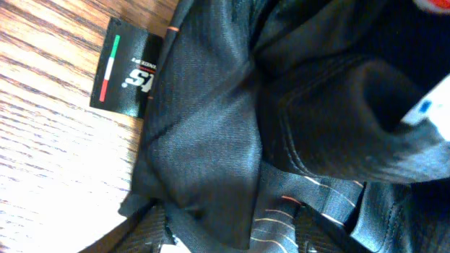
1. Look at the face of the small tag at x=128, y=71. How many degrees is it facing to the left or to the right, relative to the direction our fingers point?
11° right
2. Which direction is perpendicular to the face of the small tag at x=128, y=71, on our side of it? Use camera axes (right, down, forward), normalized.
[0.17, 0.27, -0.95]
